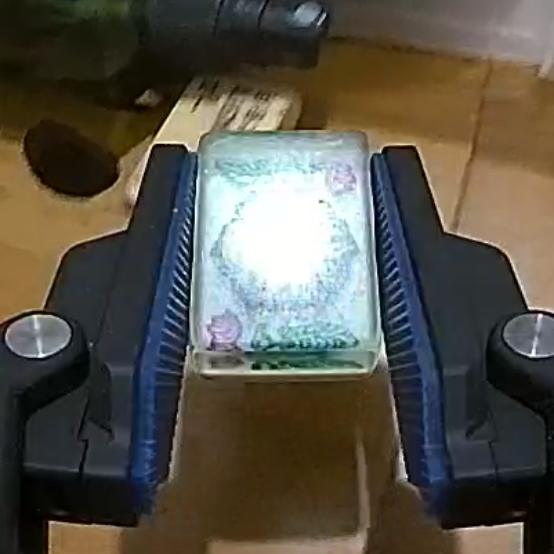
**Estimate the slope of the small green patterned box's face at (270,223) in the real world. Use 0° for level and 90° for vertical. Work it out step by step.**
Normal (right, down, forward): (-0.17, -0.34, -0.93)
Up: (-0.07, -0.50, -0.86)
Result: 11 degrees.

